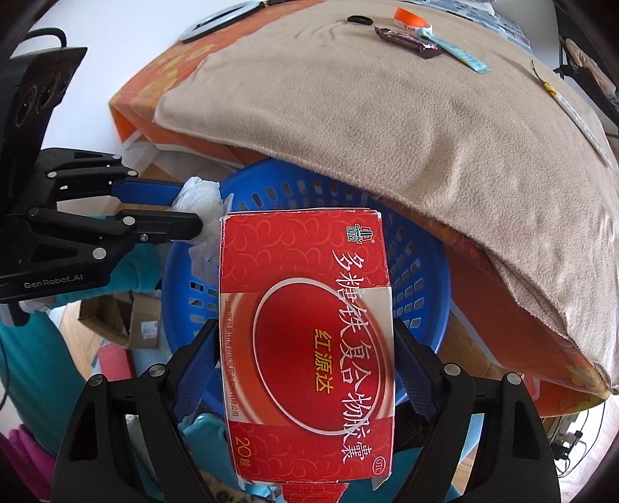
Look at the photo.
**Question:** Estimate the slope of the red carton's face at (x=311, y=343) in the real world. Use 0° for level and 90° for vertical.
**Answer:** 10°

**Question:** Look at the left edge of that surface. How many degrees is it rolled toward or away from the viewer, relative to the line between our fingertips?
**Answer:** away by 1°

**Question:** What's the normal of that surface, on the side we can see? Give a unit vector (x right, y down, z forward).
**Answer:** x=0.00, y=-0.31, z=-0.95

